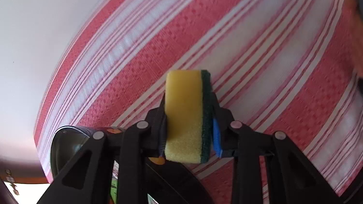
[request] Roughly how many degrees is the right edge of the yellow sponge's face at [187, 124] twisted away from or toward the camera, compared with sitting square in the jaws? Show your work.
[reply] Normal (right, down, forward): x=-0.13, y=-0.12, z=-0.98
Line between the fingertips: x=1.00, y=0.01, z=-0.04
Result: toward by 6°
